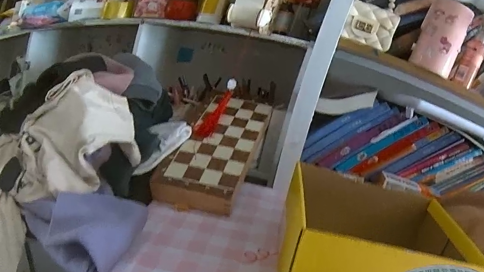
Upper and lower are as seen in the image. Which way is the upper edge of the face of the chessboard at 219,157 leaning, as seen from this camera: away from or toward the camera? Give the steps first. Normal (right, down, forward): [0.09, -0.77, -0.63]
Result: away
